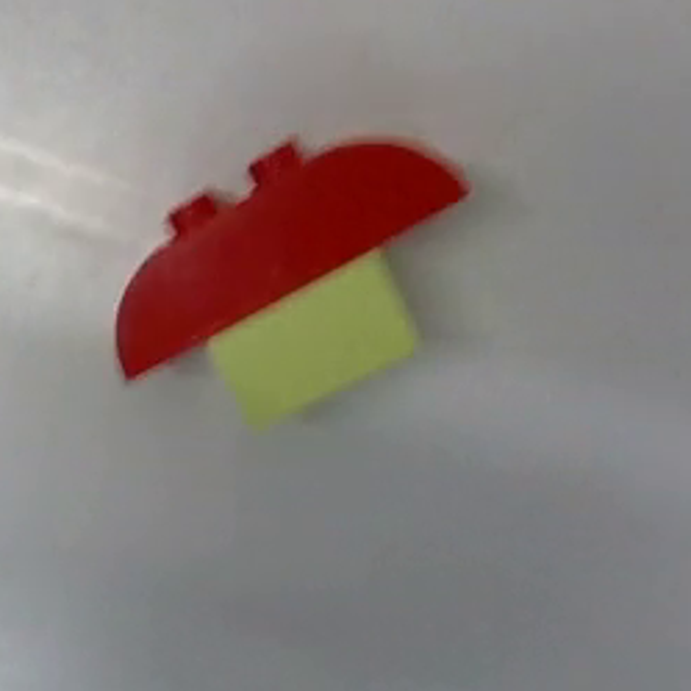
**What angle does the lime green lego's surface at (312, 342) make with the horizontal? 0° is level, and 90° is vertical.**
0°

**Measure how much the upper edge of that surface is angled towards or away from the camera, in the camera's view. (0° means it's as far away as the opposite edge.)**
7° towards the camera

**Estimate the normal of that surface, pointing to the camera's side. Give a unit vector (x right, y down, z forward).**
x=0.09, y=0.12, z=-0.99

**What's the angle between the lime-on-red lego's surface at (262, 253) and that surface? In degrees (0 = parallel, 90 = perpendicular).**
4°

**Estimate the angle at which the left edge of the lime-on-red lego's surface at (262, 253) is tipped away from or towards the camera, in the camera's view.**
0°

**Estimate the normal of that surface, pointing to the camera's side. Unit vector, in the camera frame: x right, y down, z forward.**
x=0.07, y=0.06, z=-1.00

